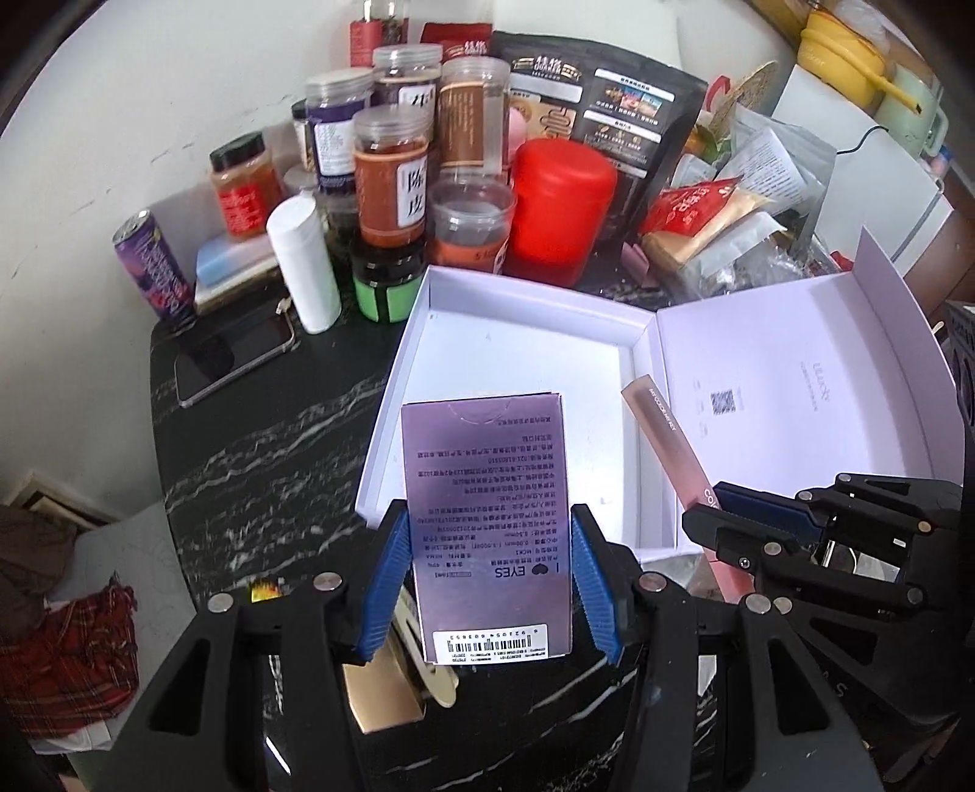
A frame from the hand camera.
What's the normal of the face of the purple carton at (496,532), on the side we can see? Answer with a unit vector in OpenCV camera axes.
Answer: x=0.01, y=-0.14, z=-0.99
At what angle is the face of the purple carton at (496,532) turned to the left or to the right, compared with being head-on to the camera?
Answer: to the right by 2 degrees
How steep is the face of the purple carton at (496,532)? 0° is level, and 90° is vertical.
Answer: 21 degrees
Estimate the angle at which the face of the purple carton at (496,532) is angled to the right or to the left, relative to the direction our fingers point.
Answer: to the left by 1 degree
